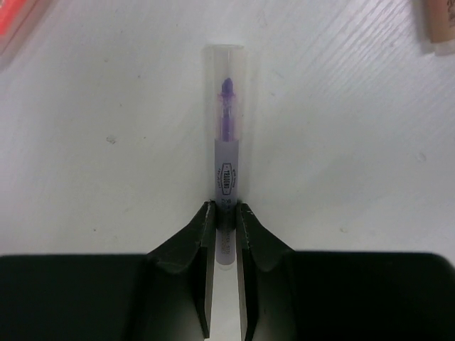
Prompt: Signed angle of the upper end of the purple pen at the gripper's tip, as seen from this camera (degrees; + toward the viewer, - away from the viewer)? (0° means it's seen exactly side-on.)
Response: 21

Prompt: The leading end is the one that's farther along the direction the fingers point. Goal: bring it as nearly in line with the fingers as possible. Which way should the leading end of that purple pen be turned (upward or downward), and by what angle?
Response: turn it down by 62 degrees

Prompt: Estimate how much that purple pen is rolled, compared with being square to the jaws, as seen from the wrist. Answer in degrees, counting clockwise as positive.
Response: 2

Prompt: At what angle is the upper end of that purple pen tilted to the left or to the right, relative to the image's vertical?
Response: right by 1 degree

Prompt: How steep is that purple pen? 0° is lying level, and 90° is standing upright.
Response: 8 degrees

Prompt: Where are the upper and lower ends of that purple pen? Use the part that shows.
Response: (x=229, y=46) and (x=224, y=265)

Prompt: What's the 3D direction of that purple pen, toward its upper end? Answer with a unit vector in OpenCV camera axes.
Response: [0.02, -0.93, -0.36]

